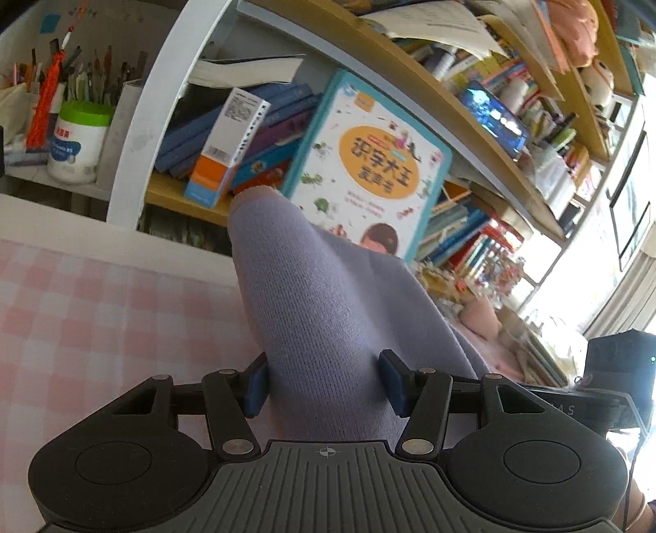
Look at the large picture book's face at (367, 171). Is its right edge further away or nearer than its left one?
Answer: Further away
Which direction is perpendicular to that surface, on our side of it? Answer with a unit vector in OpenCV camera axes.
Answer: x=0.45, y=0.29, z=-0.85
